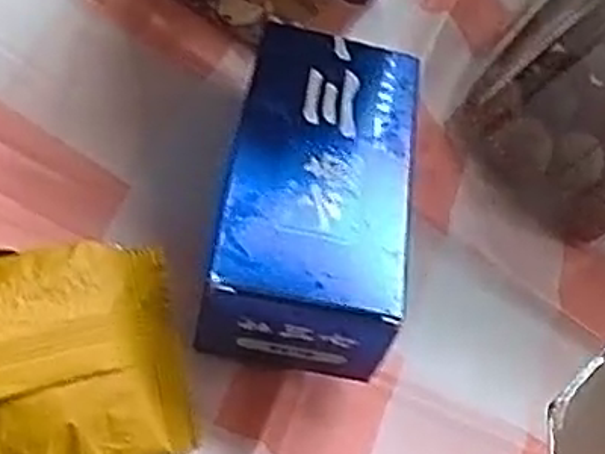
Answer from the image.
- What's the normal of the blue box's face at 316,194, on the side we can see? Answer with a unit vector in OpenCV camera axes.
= (0.26, -0.54, -0.80)
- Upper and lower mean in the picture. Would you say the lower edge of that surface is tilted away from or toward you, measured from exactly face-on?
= toward
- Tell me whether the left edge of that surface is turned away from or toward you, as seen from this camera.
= toward
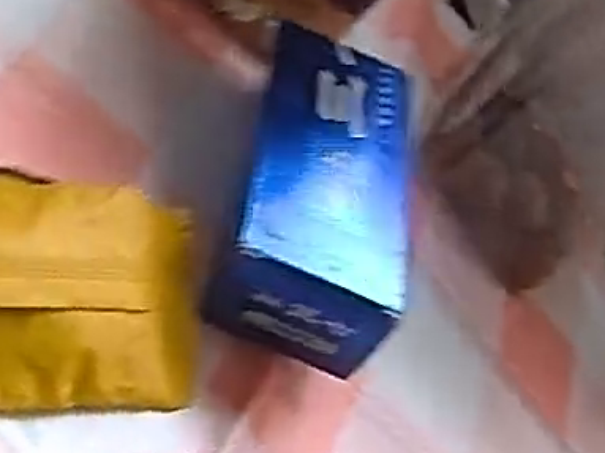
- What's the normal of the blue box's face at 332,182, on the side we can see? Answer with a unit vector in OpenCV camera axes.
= (0.45, -0.54, -0.71)
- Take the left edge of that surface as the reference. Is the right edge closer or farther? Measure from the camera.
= farther
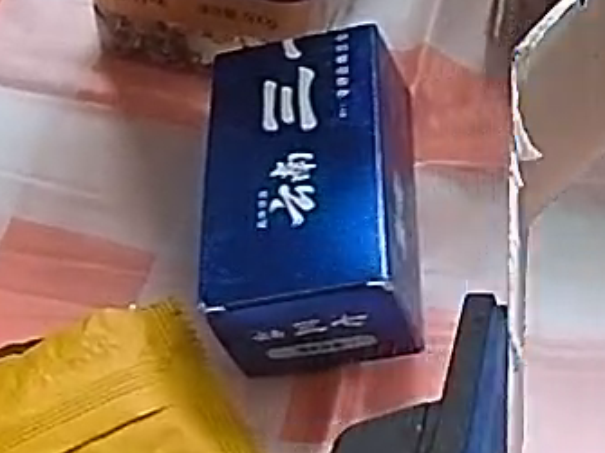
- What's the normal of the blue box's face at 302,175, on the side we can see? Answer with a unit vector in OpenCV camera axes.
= (-0.24, -0.60, -0.76)
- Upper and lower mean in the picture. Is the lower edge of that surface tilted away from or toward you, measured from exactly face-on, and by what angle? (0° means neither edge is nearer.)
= toward by 41 degrees
